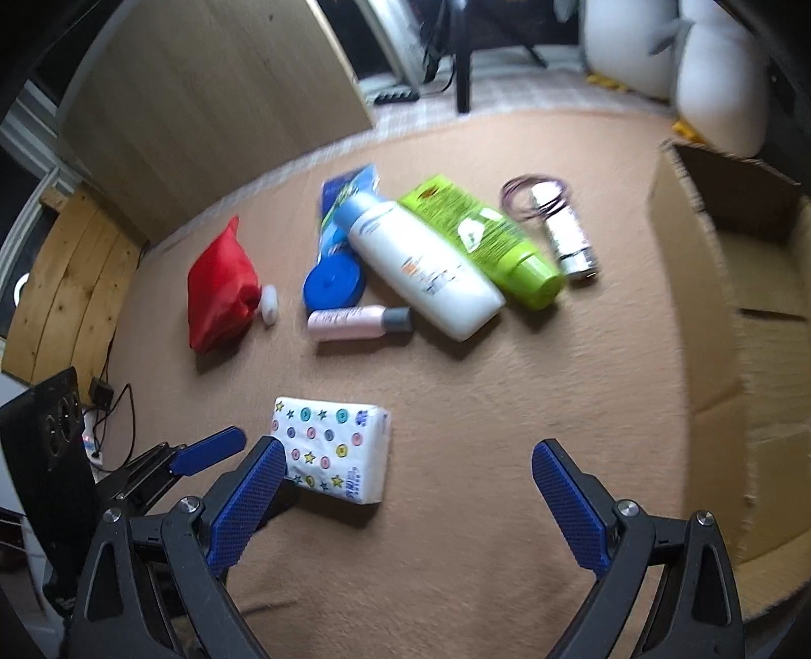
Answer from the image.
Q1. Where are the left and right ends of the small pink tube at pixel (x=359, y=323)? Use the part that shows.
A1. (x=307, y=327) and (x=411, y=319)

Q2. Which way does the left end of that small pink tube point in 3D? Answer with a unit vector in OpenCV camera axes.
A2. (-0.96, 0.06, 0.28)

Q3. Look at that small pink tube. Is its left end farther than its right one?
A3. yes

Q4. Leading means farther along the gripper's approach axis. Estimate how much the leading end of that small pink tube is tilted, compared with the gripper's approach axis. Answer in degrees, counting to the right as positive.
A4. -75

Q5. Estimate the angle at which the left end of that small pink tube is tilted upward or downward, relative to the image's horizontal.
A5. 4 degrees down

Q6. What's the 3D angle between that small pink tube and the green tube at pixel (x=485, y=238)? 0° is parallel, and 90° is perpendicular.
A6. 60 degrees

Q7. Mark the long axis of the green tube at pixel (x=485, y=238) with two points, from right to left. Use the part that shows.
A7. (x=552, y=301) and (x=414, y=180)

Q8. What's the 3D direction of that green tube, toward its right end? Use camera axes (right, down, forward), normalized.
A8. (0.39, 0.68, -0.63)

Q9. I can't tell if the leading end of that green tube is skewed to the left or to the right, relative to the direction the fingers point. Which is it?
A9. left

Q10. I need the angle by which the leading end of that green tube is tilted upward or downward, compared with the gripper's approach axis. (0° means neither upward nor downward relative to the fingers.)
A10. 36 degrees up

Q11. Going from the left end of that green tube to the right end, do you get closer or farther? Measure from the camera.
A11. closer

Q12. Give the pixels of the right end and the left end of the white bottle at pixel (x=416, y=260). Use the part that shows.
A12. (x=484, y=326) and (x=344, y=198)

